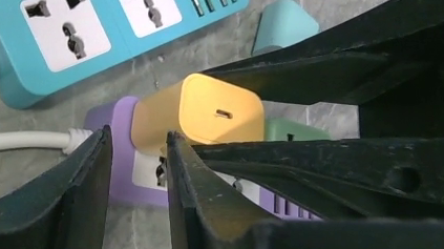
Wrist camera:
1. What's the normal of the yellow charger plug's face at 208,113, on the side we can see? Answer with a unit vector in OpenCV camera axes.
x=0.61, y=-0.15, z=-0.78
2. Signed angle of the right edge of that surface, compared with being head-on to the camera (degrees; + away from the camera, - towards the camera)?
36
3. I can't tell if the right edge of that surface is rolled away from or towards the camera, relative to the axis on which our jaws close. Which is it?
Away
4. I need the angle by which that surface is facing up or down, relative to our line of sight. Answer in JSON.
{"direction": "up", "degrees": 12}
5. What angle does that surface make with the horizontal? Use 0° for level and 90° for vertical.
5 degrees
